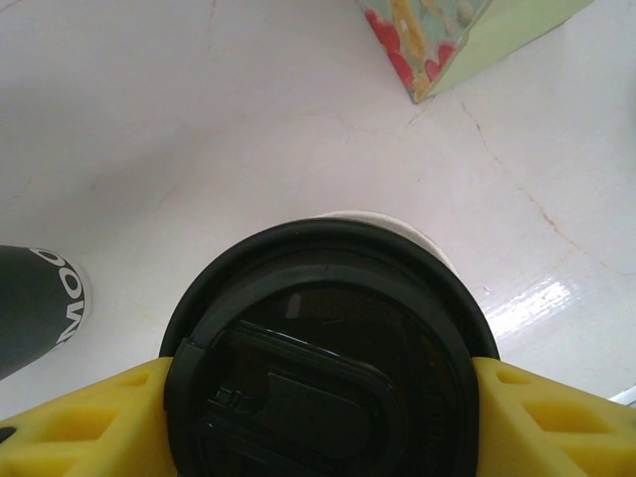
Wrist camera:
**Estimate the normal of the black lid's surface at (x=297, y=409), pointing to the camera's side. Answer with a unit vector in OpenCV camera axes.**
[-0.03, -0.04, -1.00]

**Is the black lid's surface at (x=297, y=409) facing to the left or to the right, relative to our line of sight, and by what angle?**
left by 5 degrees

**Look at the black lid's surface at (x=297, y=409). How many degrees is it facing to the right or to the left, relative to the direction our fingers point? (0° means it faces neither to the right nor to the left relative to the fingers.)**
left by 1 degree

